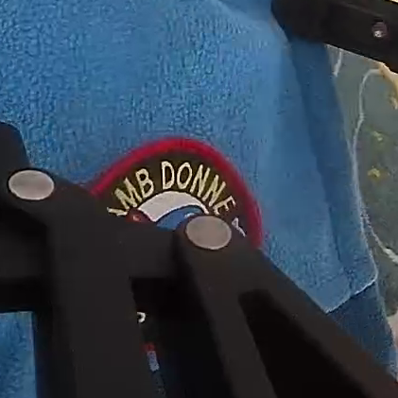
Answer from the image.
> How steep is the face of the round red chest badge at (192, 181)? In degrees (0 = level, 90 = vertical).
7°
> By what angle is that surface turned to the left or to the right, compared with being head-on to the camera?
to the right by 35°
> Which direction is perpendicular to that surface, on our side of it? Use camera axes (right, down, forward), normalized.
(0.58, 0.02, -0.81)
